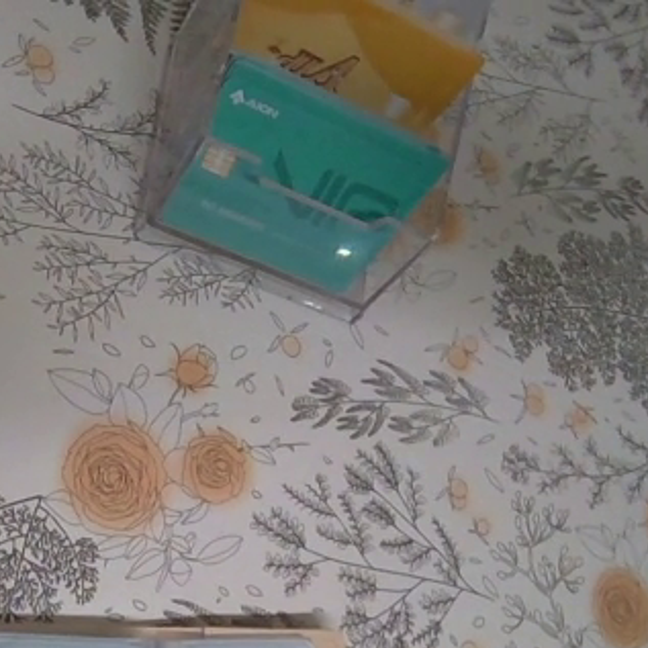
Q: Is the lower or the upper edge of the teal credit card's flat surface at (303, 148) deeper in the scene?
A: the lower edge
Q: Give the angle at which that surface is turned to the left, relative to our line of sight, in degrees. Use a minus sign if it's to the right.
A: -21
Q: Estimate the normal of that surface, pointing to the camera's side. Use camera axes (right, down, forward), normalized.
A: x=0.36, y=0.43, z=-0.83
